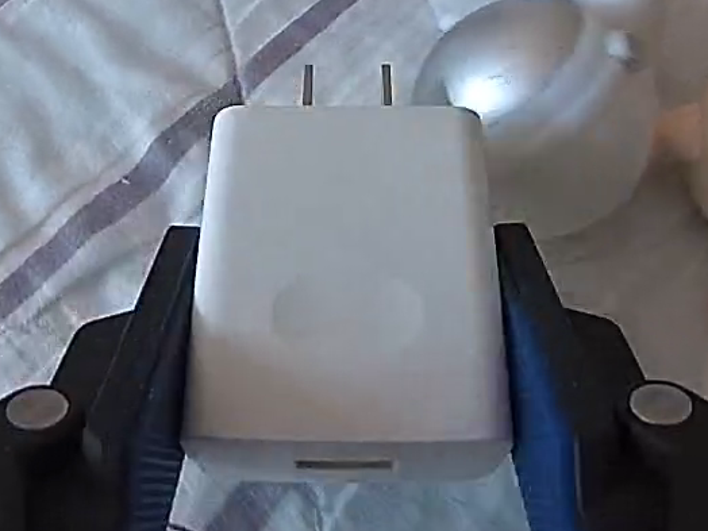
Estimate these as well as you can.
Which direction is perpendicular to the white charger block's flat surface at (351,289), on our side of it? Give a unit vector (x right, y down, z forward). x=0.00, y=-0.45, z=-0.90
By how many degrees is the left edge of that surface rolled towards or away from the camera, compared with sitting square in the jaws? 1 deg away from the camera
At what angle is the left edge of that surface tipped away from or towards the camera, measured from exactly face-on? 0 deg
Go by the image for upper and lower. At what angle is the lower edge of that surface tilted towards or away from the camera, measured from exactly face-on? 25 deg towards the camera
